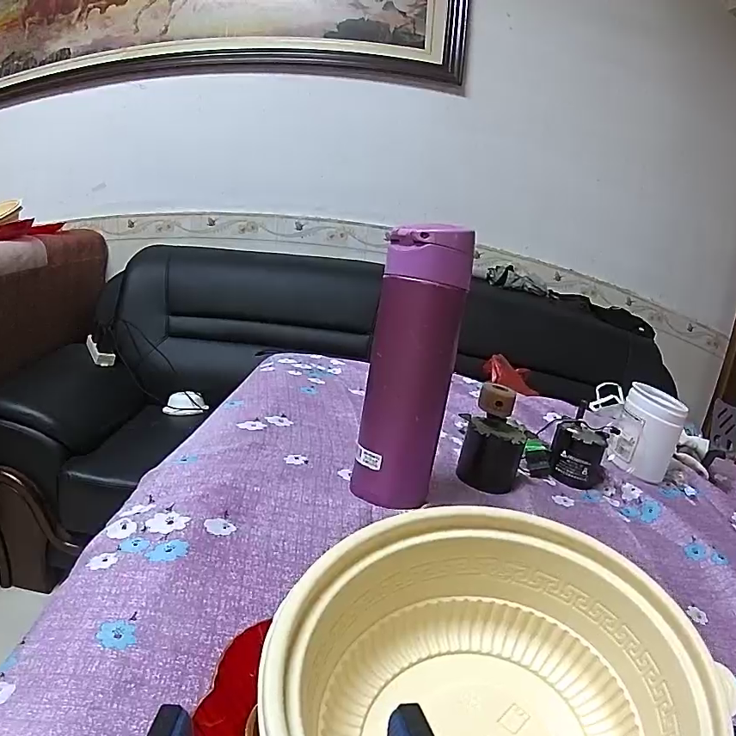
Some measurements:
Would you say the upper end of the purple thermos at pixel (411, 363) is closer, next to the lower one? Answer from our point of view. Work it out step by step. Ends: upper (433, 221); lower (384, 507)
Axis, lower to upper (right, down, forward): x=0.15, y=-0.97, z=-0.18
Result: yes
